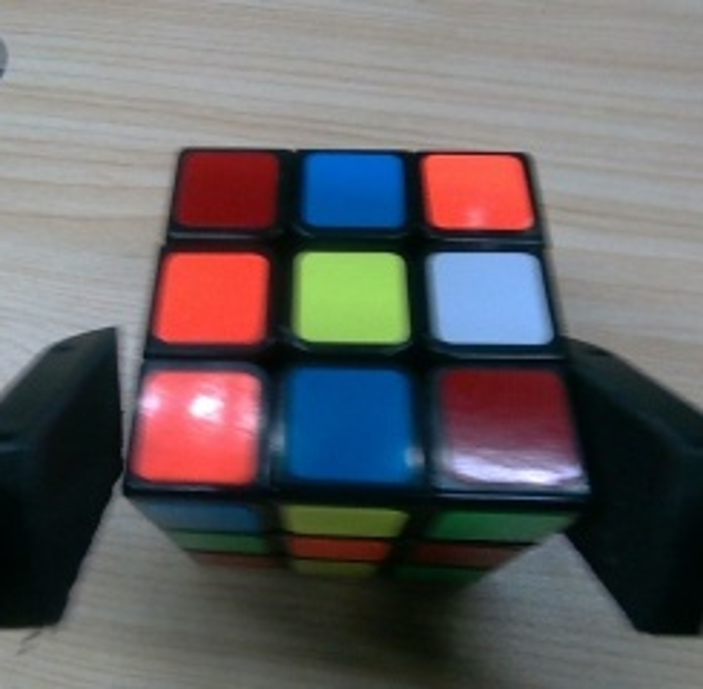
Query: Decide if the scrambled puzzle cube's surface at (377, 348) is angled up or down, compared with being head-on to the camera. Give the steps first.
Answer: Normal (right, down, forward): (0.09, -0.46, -0.88)
Result: up
